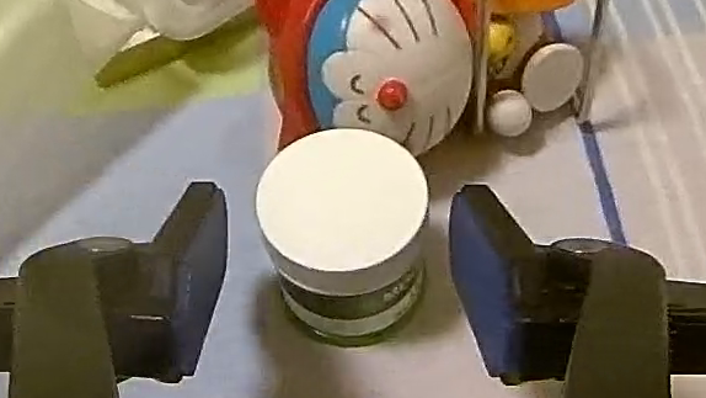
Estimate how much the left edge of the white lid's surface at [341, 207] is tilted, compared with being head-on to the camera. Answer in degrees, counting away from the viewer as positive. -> 6
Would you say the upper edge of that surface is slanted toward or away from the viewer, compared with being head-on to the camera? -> away
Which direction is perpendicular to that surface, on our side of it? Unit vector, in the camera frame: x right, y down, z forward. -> (-0.08, -0.40, -0.91)
